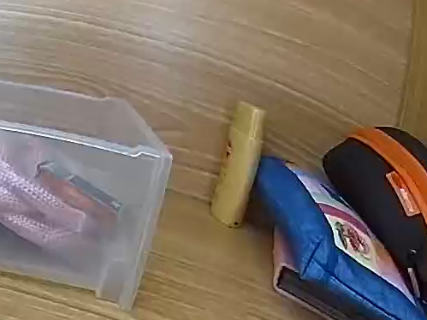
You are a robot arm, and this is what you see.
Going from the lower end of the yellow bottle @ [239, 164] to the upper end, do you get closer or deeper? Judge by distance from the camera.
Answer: closer
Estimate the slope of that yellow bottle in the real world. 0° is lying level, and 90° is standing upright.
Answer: 88 deg
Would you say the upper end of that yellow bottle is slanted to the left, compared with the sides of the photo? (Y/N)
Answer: N
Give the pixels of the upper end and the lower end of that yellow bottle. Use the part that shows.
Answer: [252, 104] and [224, 223]
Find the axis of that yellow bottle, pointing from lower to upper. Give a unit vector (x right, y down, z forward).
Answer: [0.28, -0.94, -0.19]
